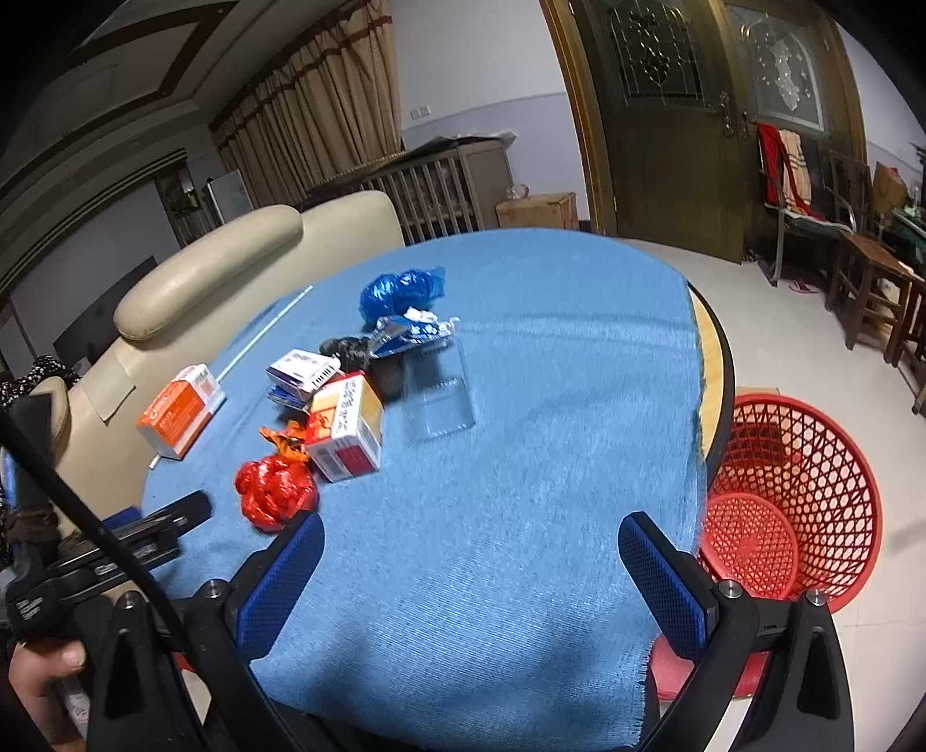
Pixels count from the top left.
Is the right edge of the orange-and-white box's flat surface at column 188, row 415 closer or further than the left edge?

further

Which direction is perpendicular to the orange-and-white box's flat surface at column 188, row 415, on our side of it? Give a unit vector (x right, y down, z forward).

x=0.95, y=-0.08, z=-0.31

